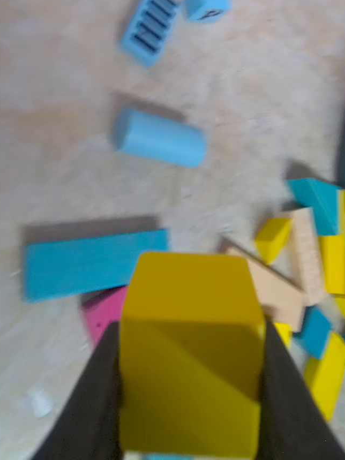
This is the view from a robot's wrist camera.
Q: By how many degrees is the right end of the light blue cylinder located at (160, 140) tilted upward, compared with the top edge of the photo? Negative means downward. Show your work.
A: Ends: right (204, 156); left (114, 124)
Result: -19
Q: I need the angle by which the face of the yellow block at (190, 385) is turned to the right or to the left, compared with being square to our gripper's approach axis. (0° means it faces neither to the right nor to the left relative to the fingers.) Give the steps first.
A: Normal (right, down, forward): [-0.02, 0.31, -0.95]
Fingers: [0.03, -0.65, 0.76]
Result: 1° right
